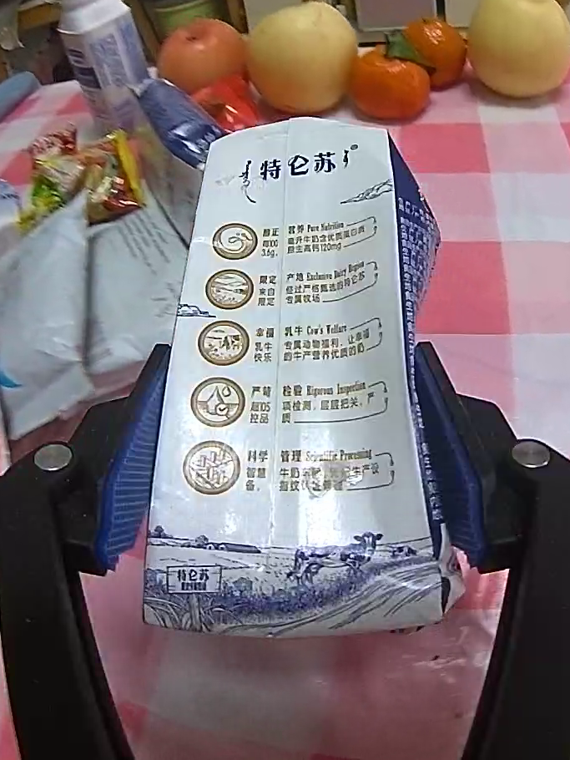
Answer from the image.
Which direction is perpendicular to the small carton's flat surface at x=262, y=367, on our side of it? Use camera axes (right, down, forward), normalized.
[-0.17, -0.38, -0.91]
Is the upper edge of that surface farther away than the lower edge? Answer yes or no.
Yes.
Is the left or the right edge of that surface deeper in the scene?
The left edge.
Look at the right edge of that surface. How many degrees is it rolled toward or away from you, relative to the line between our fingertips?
9° toward me.
